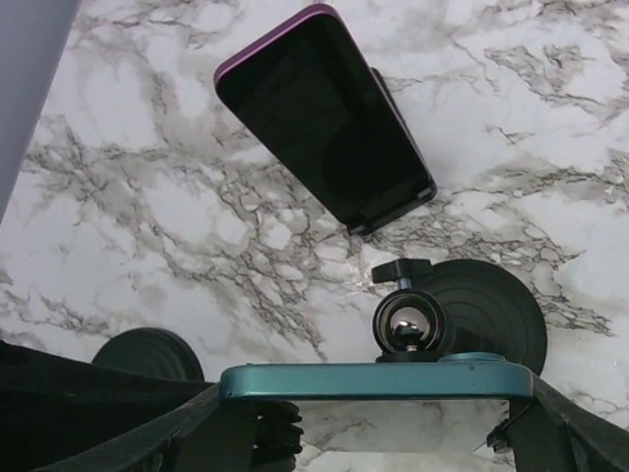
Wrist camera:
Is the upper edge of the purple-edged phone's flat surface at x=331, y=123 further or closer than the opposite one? Closer.
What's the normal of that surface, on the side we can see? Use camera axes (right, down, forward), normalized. (0.23, 0.76, -0.61)
